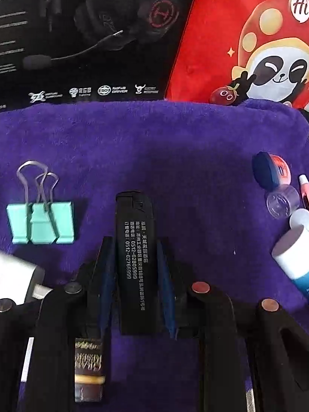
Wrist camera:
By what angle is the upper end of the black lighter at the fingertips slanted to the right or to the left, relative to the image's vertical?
To the left by 5 deg.

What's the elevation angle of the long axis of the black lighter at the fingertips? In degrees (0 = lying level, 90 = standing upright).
4 deg.

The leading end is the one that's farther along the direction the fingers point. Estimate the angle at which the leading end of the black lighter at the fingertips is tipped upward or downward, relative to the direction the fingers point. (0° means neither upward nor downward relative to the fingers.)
Upward by 49 deg.

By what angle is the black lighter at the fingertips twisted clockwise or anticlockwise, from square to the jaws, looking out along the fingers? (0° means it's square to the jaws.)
Anticlockwise by 7 deg.

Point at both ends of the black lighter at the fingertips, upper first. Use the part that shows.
column 130, row 191 and column 143, row 336

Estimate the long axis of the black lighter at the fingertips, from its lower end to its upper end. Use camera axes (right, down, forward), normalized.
x=-0.12, y=-0.93, z=0.34

